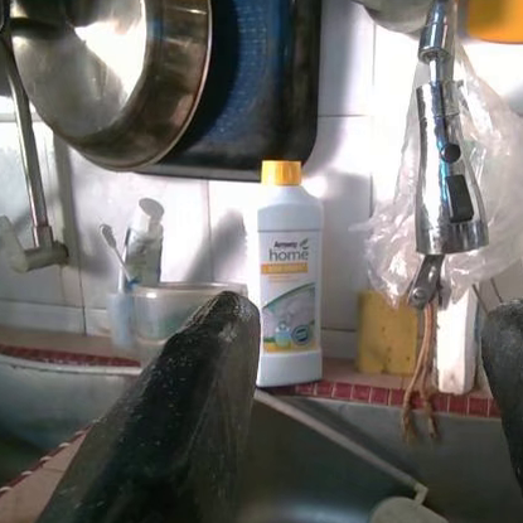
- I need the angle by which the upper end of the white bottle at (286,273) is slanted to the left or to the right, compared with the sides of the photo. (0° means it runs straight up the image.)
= Left by 3°
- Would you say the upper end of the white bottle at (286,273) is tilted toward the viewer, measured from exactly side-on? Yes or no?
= Yes
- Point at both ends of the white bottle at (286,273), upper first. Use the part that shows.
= (280,161) and (293,384)
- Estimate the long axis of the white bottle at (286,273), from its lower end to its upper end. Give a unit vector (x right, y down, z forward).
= x=-0.06, y=-0.99, z=-0.13
